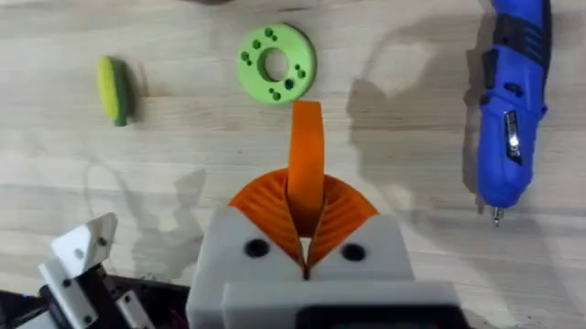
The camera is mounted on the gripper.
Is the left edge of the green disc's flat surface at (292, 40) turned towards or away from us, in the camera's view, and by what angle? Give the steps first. Normal (right, down, forward): x=-0.28, y=0.26, z=-0.92
Result: 16° away.
